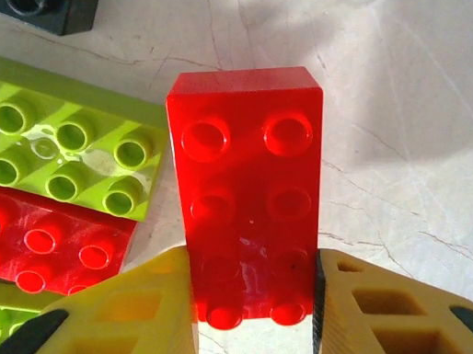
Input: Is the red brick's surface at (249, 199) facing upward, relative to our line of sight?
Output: no
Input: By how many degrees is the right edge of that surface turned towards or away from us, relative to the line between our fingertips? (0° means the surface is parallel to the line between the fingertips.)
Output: away by 2 deg
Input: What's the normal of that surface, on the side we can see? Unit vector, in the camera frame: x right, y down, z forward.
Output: [-0.01, 0.46, -0.89]
